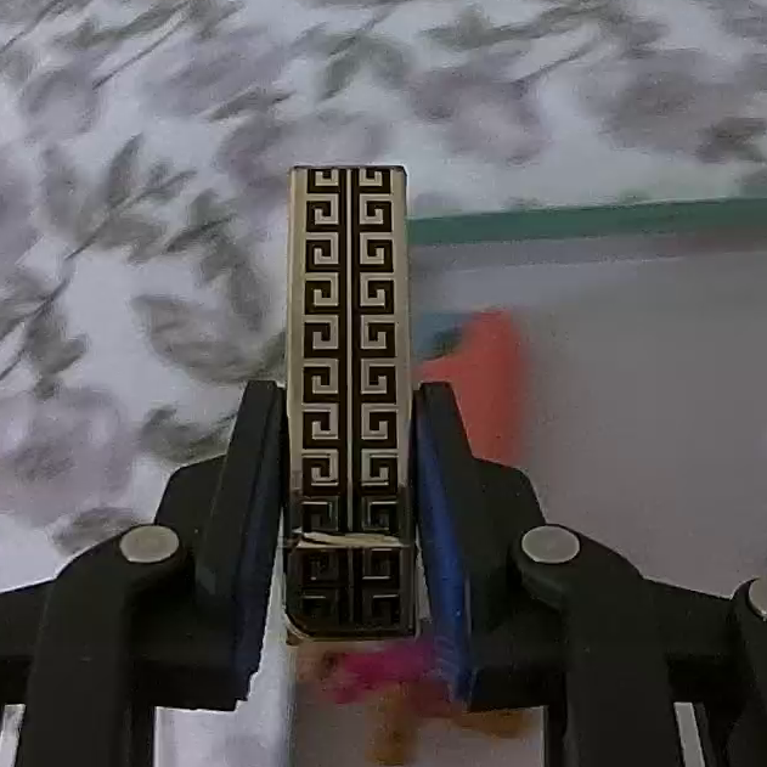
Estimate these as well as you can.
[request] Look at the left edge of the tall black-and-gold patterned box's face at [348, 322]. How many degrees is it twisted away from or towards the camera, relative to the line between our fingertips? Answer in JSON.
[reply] {"direction": "none", "degrees": 0}
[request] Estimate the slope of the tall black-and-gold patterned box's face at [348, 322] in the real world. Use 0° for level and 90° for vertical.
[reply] 14°.
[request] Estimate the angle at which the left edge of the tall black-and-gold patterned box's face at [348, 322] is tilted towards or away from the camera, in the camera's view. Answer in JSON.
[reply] {"direction": "towards", "degrees": 1}
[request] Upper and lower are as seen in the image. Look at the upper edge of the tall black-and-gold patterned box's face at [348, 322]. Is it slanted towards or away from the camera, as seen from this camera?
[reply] Away.
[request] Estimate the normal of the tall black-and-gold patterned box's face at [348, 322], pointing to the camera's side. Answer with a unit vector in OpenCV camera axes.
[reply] (0.06, -0.22, -0.97)
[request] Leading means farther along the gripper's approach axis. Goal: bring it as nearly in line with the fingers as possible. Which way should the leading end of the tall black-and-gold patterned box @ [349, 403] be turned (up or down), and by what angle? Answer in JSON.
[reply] {"turn": "down", "degrees": 51}
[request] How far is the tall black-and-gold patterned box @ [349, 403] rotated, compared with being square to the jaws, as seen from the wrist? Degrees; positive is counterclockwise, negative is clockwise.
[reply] -1
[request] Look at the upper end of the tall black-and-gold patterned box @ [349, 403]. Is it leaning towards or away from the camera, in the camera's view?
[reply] Away.
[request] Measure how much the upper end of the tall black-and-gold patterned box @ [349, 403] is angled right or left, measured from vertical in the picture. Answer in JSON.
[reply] {"direction": "right", "degrees": 1}
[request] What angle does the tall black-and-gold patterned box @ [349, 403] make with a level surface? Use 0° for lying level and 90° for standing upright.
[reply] 10°.
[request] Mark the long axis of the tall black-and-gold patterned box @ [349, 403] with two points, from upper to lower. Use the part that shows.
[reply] [351, 165] and [346, 640]
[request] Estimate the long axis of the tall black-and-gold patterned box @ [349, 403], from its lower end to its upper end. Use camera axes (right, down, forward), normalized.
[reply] (0.00, -0.98, 0.18)
